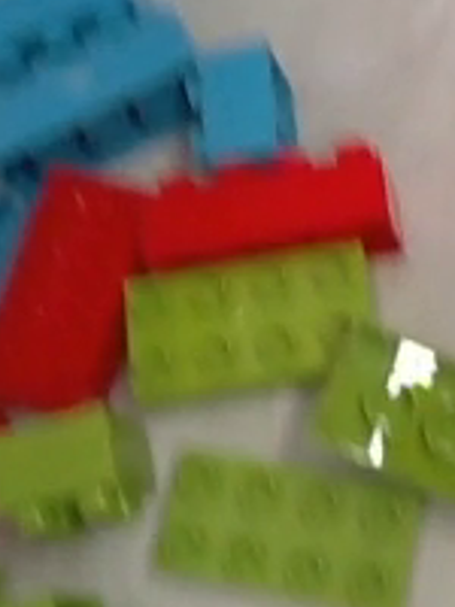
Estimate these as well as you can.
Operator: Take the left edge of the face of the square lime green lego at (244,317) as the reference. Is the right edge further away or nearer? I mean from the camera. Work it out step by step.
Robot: Normal (right, down, forward): (-0.26, -0.19, -0.95)
Result: Nearer.
